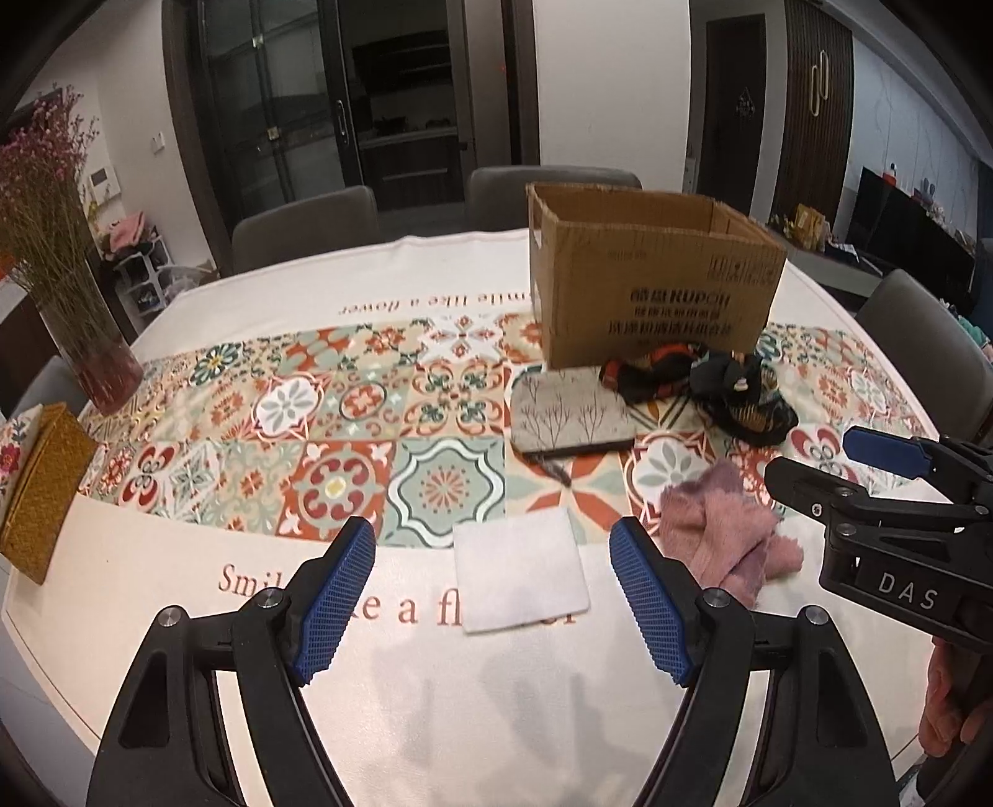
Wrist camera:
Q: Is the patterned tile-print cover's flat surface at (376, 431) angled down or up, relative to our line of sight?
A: Up
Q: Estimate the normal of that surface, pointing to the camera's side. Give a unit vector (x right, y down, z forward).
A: (-0.05, -0.71, -0.71)
